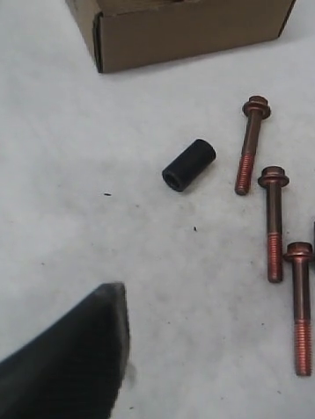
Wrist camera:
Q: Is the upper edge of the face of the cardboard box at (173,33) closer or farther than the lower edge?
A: Closer
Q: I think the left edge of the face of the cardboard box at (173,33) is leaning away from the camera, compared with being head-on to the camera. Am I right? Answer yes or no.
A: No
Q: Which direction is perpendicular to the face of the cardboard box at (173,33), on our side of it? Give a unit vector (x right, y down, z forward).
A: (0.37, 0.87, -0.33)
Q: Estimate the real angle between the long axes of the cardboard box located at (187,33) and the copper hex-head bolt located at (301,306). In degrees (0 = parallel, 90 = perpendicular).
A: 63°
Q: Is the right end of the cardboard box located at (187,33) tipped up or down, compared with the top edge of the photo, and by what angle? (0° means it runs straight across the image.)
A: 7° up
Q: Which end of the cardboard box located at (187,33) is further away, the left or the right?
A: The right end
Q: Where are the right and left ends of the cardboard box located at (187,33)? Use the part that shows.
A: (295,19) and (75,47)
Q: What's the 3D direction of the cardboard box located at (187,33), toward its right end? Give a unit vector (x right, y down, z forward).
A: (0.92, -0.29, 0.27)
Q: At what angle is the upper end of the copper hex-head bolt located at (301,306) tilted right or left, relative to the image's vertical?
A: 2° left
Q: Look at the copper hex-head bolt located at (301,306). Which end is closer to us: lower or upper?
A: The lower end
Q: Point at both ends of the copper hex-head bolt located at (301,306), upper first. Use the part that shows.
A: (299,242) and (304,376)
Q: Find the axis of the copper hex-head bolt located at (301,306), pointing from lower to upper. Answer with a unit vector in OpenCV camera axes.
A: (0.09, -0.93, 0.35)
